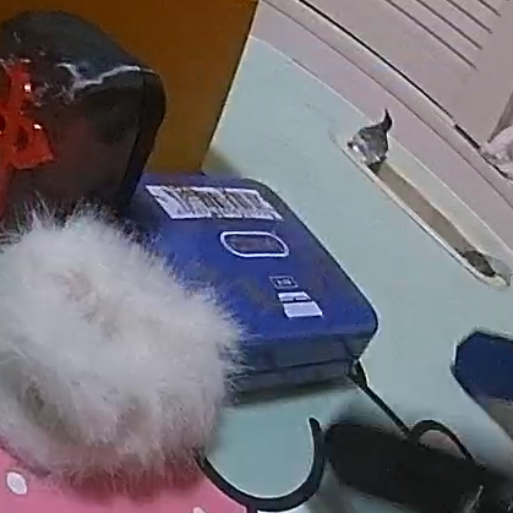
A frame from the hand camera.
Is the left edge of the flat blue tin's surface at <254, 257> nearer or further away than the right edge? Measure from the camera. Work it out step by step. Normal (right, down, forward): x=0.45, y=-0.76, z=-0.48
Result: nearer
